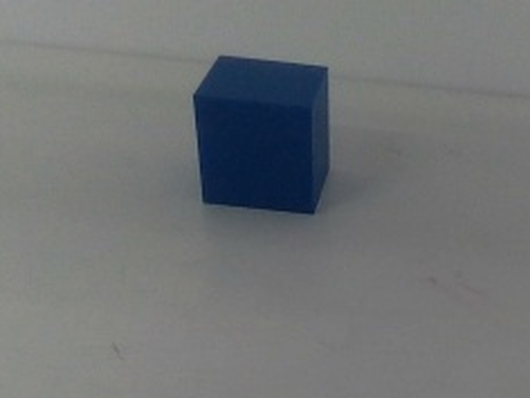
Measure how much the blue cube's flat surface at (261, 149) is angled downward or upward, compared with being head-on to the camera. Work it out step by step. Normal (right, down, forward): [-0.15, 0.54, -0.83]
Result: 30° down.
